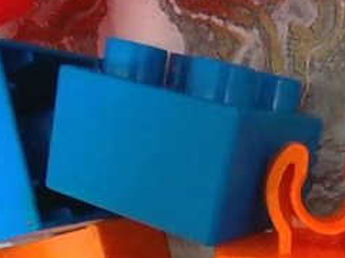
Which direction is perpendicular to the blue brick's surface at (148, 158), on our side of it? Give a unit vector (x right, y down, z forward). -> x=-0.58, y=-0.01, z=-0.82
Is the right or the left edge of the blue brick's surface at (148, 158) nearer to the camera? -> right
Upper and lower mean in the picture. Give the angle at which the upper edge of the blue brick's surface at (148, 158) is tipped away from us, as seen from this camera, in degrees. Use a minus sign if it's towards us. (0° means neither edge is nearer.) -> -3
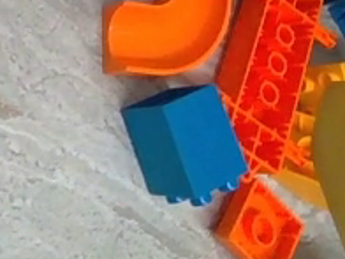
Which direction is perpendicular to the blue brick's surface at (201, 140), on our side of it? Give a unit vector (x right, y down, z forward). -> x=0.56, y=-0.04, z=-0.83
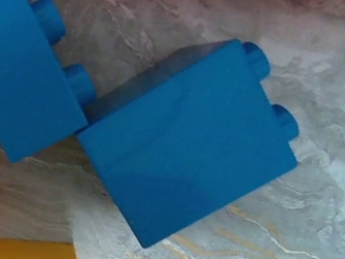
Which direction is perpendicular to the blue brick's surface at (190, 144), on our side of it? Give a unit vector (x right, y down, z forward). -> x=0.32, y=0.13, z=-0.94
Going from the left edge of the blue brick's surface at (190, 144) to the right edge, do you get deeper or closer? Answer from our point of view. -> deeper
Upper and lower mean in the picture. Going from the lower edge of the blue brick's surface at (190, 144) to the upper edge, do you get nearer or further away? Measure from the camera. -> nearer
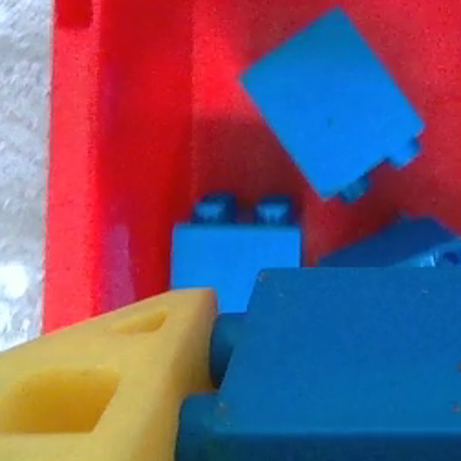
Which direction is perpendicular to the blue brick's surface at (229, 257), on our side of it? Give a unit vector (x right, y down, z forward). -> x=-0.16, y=0.12, z=-0.98
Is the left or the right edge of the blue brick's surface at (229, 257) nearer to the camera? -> right
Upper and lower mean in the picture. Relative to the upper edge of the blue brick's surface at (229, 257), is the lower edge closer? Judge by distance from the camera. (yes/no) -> no
